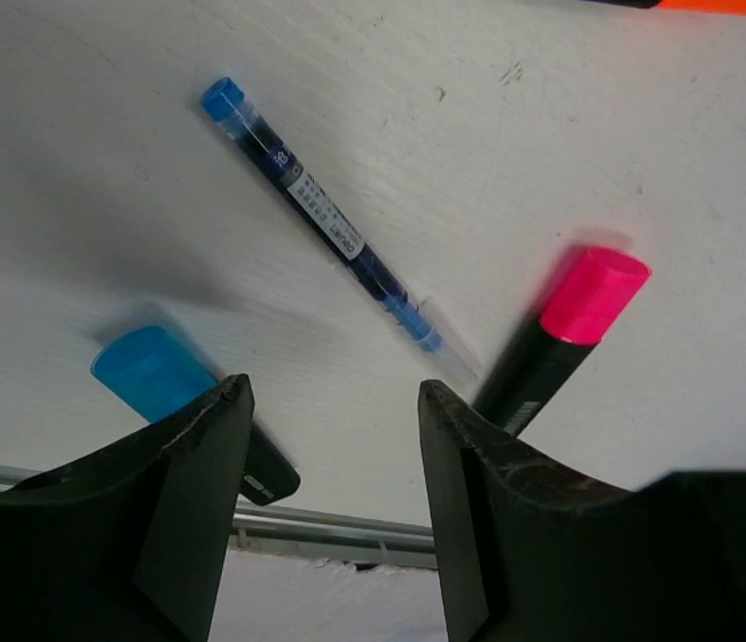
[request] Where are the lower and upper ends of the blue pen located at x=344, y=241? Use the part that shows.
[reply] x=467, y=383 and x=210, y=89
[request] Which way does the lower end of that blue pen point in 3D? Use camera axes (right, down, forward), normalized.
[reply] [0.52, 0.53, 0.67]
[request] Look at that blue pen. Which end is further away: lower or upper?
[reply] The lower end
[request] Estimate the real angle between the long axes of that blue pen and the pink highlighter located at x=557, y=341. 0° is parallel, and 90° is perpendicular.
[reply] 51 degrees
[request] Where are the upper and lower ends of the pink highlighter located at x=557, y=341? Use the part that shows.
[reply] x=624, y=251 and x=494, y=425
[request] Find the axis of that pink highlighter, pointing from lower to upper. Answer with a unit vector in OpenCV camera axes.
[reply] [0.32, -0.73, -0.60]
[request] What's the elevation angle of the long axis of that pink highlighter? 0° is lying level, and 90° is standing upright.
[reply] 2 degrees
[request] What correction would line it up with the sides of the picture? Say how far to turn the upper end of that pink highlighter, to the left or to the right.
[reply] Turn it 37 degrees to the left
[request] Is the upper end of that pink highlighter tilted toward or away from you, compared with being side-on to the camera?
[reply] Toward me
